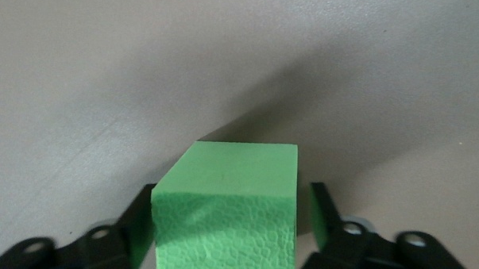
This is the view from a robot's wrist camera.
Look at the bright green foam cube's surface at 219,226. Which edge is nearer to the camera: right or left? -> right
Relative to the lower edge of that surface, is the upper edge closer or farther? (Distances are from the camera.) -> closer
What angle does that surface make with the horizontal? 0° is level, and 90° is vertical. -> 3°
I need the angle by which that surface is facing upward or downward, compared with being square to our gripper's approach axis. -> 1° up
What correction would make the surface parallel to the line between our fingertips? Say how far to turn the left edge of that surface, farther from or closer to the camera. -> turn it 4° closer to the camera
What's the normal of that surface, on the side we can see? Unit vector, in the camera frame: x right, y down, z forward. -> [-0.12, 0.28, -0.95]
